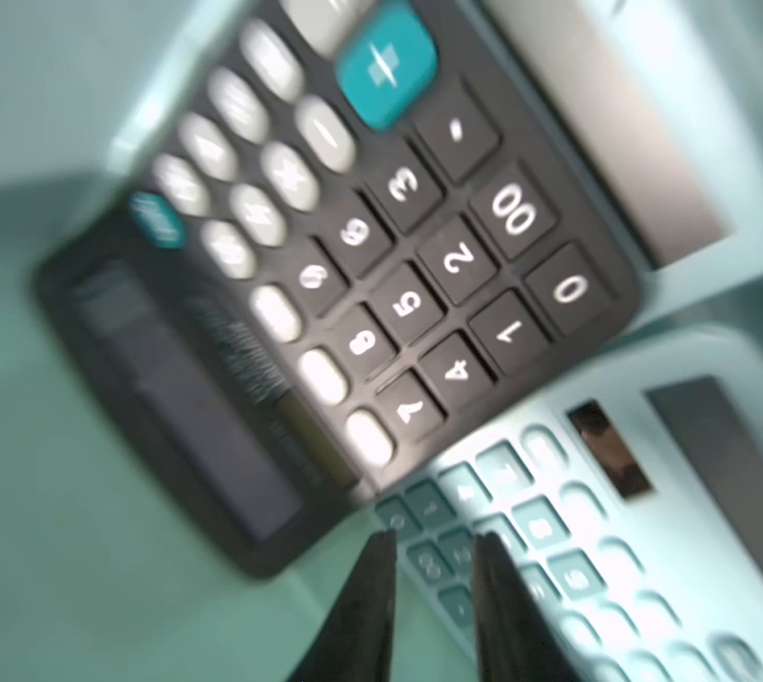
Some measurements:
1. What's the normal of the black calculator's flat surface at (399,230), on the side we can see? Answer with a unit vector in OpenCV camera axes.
x=-0.37, y=0.28, z=-0.88
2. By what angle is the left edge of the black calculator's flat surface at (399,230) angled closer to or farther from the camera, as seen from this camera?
19 deg farther
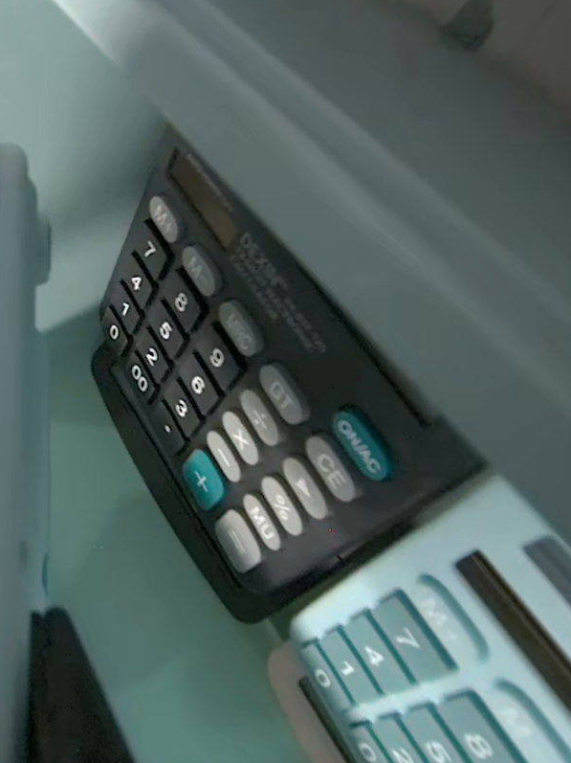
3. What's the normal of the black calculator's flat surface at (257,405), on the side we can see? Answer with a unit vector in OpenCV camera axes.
x=-0.72, y=0.32, z=-0.61
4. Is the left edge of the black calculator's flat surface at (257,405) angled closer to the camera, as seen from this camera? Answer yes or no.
no
